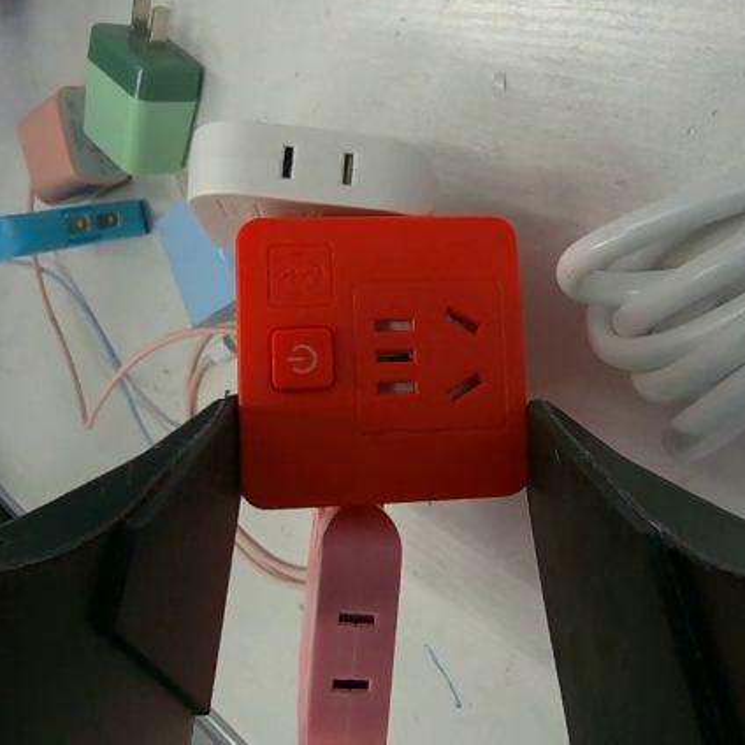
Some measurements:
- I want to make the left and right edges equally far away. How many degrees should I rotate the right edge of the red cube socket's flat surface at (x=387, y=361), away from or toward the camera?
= Turn it toward the camera by 3°
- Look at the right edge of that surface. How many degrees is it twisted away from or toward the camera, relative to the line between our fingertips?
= Away by 3°
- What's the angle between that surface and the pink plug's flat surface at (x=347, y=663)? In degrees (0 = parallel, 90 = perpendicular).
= 8°
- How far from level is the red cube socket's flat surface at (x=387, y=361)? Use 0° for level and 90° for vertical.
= 47°
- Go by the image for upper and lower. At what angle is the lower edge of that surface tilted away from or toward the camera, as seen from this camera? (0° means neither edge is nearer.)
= Toward by 2°
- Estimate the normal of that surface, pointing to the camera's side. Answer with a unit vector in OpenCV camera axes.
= [0.03, -0.02, -1.00]
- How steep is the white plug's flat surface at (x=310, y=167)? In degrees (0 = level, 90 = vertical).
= 49°
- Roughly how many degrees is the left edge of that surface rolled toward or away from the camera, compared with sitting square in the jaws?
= Toward by 4°
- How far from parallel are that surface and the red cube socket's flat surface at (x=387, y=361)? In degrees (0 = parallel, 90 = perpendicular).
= 3°
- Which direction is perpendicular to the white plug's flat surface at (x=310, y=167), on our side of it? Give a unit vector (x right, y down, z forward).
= [0.03, -0.07, -1.00]
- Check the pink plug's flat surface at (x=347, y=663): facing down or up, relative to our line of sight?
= Down
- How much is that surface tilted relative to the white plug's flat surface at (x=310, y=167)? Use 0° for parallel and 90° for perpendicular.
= 11°
